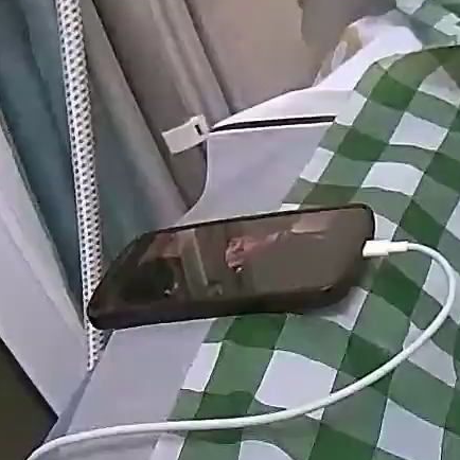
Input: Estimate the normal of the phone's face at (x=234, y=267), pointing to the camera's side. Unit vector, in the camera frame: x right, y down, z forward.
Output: (-0.33, -0.82, -0.47)
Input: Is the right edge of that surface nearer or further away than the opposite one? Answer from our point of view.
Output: Nearer
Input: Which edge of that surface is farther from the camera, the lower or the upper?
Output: Upper
